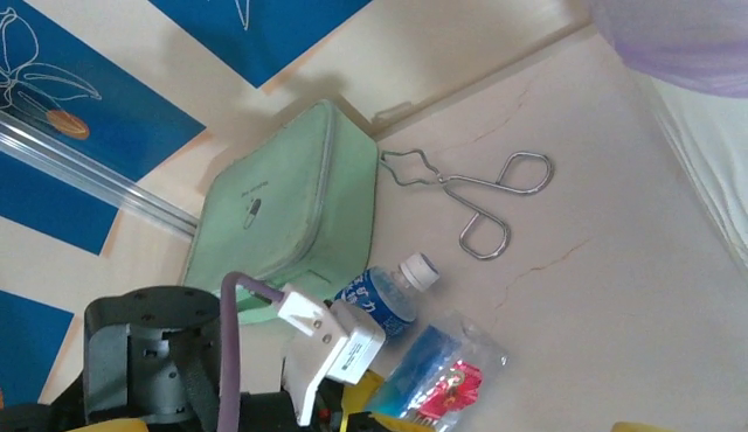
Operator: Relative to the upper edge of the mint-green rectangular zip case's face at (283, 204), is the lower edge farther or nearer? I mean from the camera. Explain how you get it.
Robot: Normal (right, down, forward): x=-0.66, y=-0.47, z=-0.59
Result: nearer
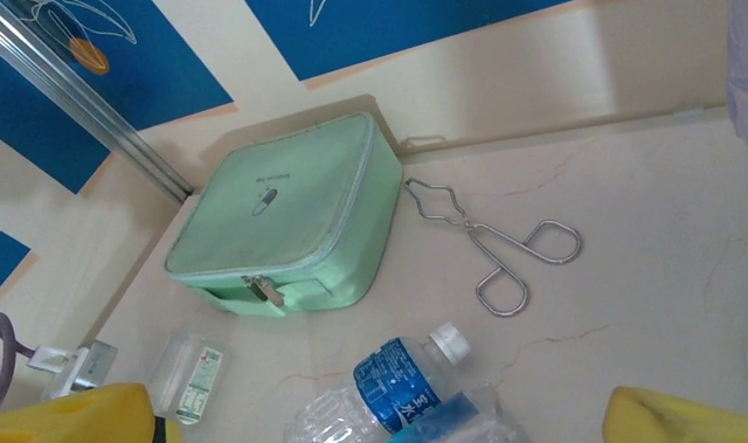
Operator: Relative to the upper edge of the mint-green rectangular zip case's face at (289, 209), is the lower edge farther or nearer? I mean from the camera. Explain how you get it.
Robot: Normal (right, down, forward): x=-0.46, y=-0.62, z=-0.64
Result: nearer
